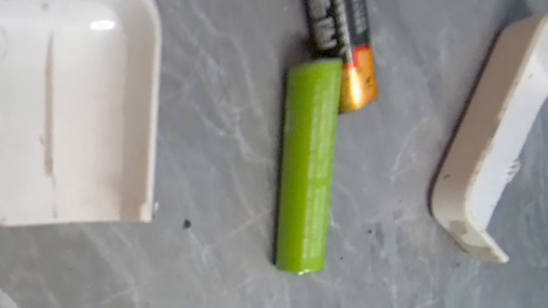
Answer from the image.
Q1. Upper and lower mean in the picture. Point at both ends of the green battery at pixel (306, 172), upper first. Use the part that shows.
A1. (312, 61) and (301, 273)

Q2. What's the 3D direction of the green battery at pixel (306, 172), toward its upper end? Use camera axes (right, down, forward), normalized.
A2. [-0.05, -1.00, -0.05]

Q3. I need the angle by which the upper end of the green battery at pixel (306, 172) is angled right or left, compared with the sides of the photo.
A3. 3° right

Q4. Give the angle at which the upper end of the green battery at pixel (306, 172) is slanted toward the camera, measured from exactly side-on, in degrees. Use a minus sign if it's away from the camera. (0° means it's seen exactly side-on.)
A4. 5

